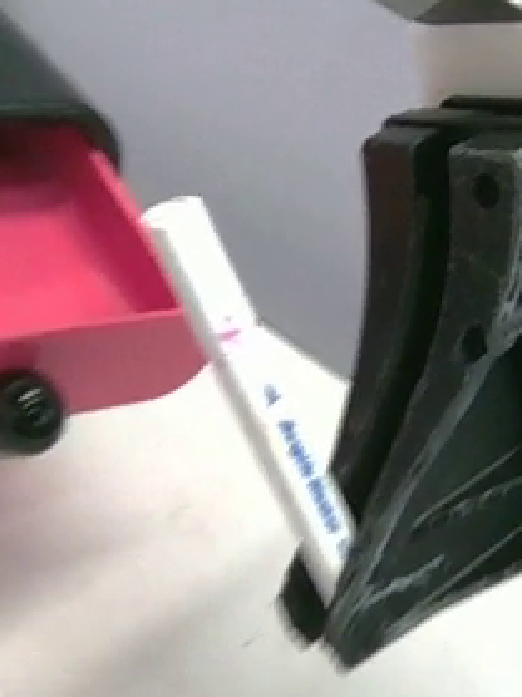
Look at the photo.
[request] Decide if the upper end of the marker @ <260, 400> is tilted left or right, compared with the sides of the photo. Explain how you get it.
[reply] Ends: upper <162, 202>; lower <352, 588>
Result: Left
